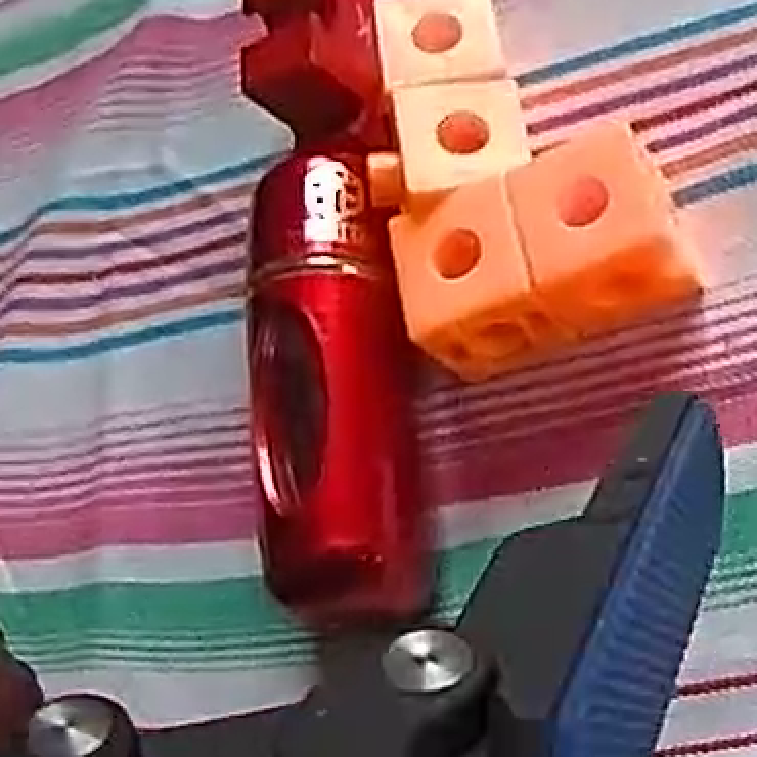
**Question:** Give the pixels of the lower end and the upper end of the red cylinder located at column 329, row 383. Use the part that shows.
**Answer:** column 360, row 619 and column 315, row 146

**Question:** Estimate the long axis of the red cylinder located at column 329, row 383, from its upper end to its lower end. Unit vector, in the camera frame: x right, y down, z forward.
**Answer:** (0.09, 0.91, -0.40)

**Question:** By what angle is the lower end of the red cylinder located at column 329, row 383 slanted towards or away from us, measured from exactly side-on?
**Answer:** 25° towards

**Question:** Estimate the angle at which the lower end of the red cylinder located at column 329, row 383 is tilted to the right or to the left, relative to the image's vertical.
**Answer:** 5° right

